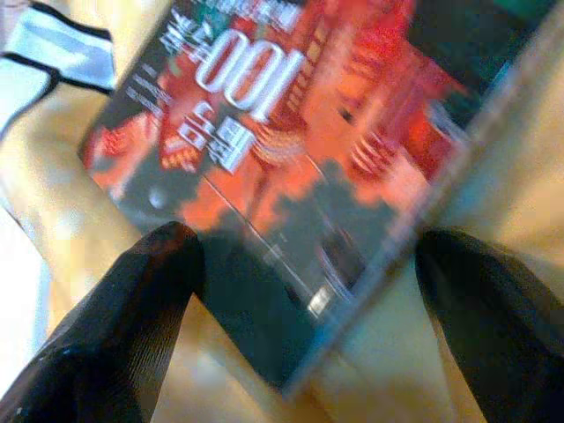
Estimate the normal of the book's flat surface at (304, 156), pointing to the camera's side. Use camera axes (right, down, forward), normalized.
(-0.43, -0.15, -0.89)
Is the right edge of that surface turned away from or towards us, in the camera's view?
Towards
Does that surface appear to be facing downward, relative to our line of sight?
No
